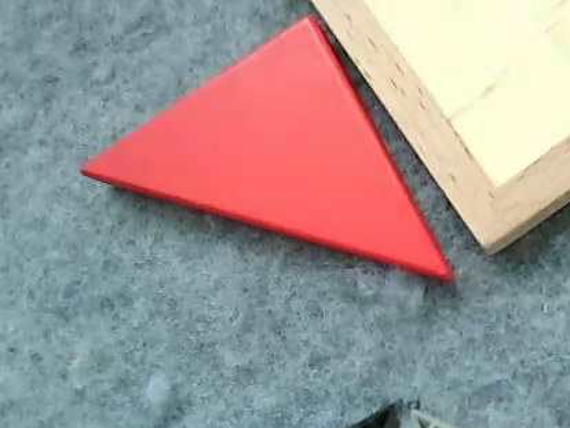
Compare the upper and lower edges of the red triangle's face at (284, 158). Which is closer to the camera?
Lower

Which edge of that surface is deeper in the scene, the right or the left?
Left

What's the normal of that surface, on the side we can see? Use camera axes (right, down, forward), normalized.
[-0.44, -0.23, -0.87]

